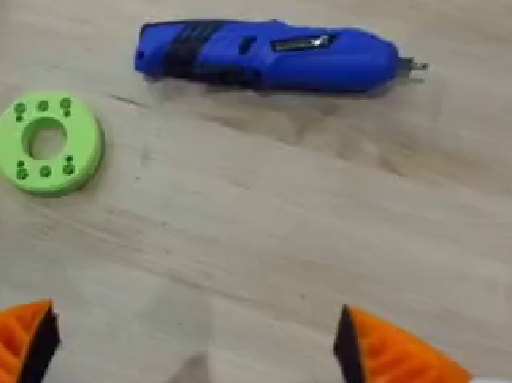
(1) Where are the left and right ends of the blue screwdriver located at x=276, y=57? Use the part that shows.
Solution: x=135, y=48 and x=427, y=66
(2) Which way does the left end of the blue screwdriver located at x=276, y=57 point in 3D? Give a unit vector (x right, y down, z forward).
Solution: x=-0.99, y=-0.11, z=0.05
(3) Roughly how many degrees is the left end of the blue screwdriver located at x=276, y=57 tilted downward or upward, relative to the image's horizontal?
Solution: 3° up
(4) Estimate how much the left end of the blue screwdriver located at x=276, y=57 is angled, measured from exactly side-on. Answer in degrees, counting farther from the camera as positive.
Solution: 3
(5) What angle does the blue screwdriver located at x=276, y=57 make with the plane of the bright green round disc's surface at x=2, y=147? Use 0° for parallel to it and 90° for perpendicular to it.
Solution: 3°
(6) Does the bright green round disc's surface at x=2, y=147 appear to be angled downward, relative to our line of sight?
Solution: nope
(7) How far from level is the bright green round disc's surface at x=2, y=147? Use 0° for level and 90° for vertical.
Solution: 0°
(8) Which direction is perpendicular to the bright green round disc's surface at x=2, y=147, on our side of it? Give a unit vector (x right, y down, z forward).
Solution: x=0.04, y=-0.31, z=-0.95
